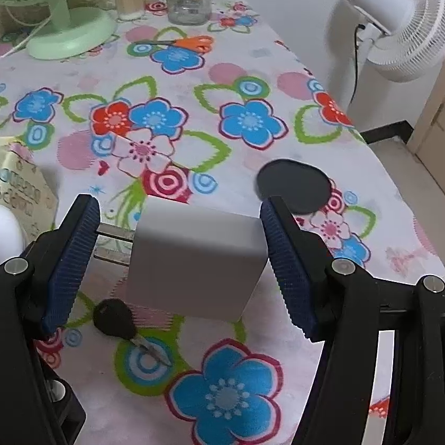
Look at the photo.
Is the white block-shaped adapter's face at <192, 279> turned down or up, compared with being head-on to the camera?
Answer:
Down
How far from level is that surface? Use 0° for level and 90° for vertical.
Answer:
65°
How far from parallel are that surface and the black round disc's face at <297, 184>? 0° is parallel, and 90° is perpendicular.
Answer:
62°
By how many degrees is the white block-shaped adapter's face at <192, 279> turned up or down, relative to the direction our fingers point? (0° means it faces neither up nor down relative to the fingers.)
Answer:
3° down
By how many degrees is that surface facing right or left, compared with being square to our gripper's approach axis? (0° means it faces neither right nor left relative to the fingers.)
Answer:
6° left
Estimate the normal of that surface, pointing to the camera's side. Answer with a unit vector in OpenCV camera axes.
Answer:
x=0.02, y=0.58, z=-0.81
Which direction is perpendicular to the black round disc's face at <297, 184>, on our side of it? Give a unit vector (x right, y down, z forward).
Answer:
x=-0.02, y=-0.44, z=-0.90
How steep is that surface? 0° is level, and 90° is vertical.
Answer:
5°
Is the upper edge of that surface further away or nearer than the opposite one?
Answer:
Further away
